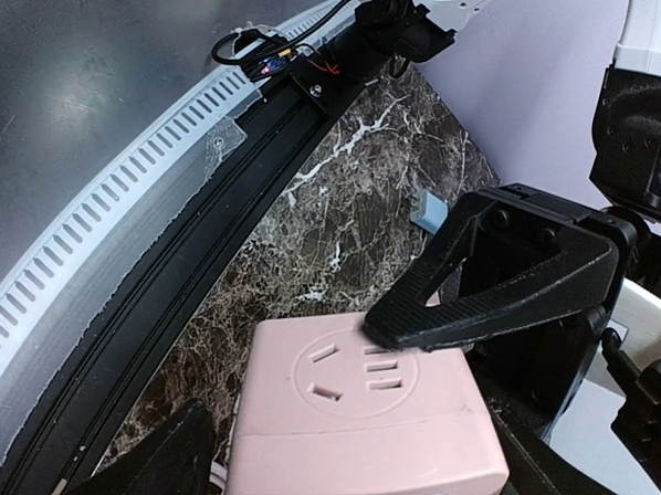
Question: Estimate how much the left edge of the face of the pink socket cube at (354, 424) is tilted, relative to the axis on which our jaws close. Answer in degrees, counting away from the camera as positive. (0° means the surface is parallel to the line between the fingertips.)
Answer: 5

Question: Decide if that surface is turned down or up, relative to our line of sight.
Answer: Up

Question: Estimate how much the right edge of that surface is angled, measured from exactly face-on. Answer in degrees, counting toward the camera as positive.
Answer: 5

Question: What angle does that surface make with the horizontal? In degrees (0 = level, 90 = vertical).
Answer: 60°

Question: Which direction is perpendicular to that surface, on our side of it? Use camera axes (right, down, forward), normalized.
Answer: x=-0.11, y=-0.86, z=-0.50

